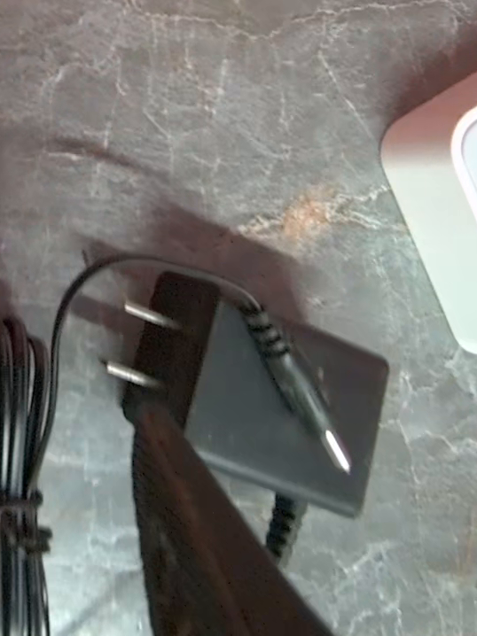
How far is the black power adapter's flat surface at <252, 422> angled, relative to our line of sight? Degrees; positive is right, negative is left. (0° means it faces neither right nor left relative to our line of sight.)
36
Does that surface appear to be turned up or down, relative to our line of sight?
down
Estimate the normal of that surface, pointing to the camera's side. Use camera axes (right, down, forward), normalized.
x=0.56, y=0.20, z=-0.80
